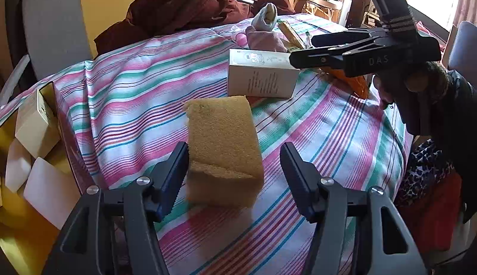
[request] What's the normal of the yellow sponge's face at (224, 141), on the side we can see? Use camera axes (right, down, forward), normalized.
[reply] [0.11, -0.44, -0.89]
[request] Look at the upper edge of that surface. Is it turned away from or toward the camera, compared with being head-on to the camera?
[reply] away
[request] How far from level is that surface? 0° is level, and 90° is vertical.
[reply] 11 deg
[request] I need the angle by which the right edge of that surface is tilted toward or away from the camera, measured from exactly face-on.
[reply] away by 3 deg
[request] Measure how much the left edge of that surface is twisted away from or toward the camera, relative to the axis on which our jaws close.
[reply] toward by 5 deg
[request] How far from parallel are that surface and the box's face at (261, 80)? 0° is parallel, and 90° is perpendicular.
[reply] 76 deg
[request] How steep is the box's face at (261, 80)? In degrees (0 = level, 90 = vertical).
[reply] 87 deg
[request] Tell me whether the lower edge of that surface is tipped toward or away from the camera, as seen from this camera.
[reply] away
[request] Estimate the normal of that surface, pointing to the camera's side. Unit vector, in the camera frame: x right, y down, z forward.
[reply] [0.03, 0.76, -0.65]
